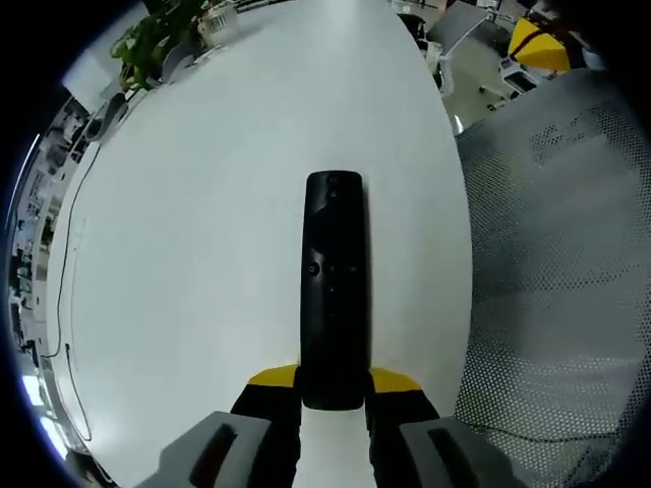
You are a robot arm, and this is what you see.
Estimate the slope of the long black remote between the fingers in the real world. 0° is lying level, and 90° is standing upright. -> 1 deg
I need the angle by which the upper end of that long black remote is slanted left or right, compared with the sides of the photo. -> 1 deg right
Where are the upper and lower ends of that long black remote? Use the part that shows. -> (335, 171) and (333, 410)
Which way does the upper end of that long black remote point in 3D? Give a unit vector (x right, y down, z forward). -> (0.02, -0.97, 0.26)
